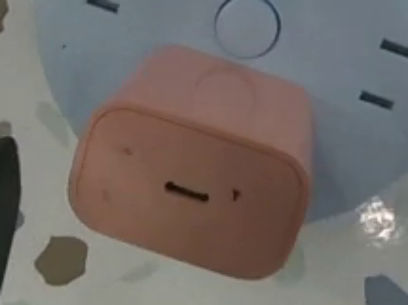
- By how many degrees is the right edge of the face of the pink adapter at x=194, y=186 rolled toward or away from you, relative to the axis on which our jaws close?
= 6° toward
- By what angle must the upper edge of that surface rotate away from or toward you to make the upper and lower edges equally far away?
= Turn it 22° away from me
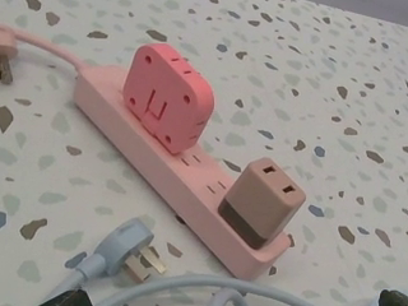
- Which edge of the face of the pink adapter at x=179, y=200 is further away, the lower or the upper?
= Lower
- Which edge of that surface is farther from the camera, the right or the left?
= Left
